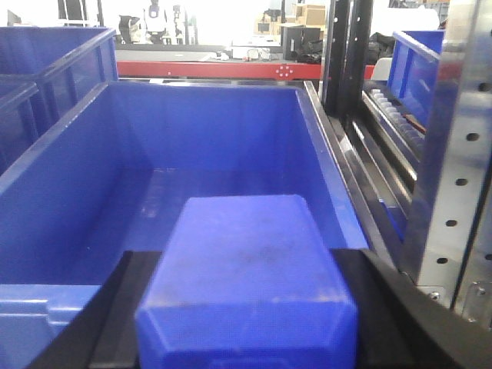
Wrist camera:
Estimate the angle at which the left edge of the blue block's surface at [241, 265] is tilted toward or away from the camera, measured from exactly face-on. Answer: away by 3°
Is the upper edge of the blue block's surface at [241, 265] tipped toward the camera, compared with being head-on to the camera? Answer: nope
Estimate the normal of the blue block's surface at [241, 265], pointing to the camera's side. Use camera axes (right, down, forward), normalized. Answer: [-0.03, -0.93, -0.36]
